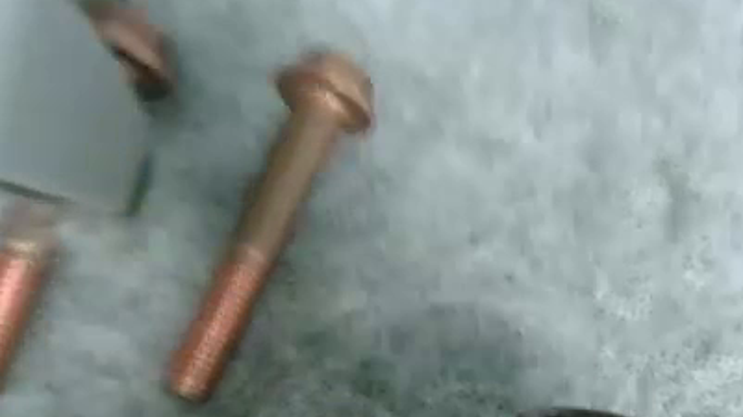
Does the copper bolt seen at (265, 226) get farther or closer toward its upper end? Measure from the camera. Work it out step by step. Ends: upper (344, 57); lower (183, 397)
Axis, lower to upper (right, down, forward): [0.38, -0.86, 0.34]
Result: farther
